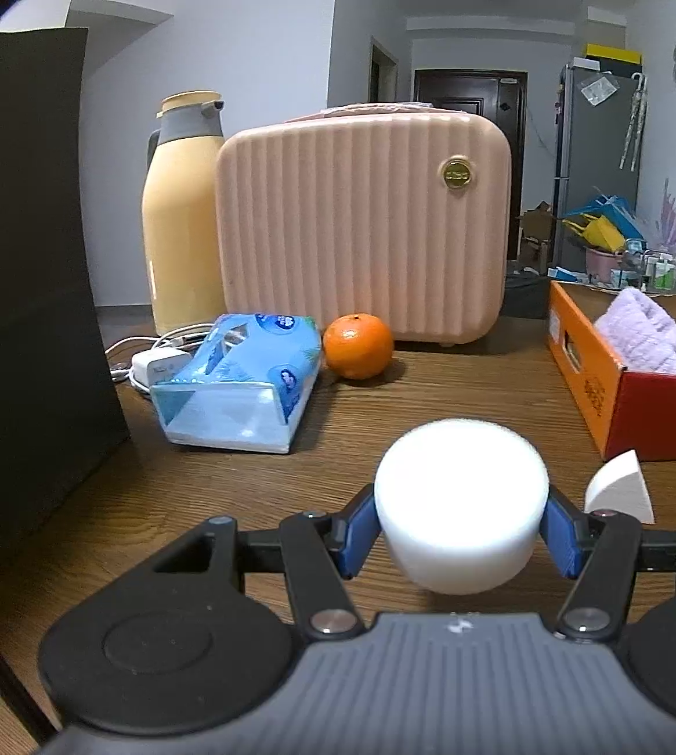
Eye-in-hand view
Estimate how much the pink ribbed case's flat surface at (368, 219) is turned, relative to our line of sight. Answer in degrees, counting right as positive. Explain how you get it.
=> Normal (right, down, forward): (-0.30, 0.44, -0.84)
Result: -15
